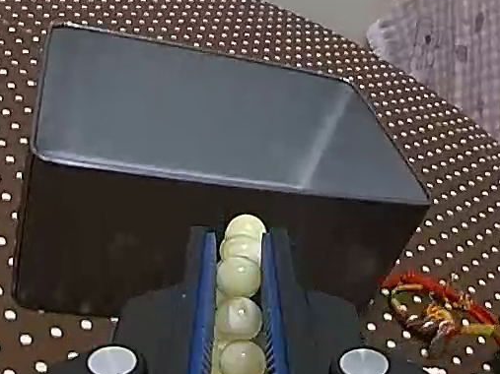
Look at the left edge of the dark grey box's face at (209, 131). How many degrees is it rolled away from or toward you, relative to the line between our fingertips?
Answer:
toward me by 17 deg
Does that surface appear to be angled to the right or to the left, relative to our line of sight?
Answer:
to the right
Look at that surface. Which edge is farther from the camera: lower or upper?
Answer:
the upper edge
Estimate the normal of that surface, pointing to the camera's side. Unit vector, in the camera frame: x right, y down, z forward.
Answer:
x=0.31, y=-0.77, z=-0.55
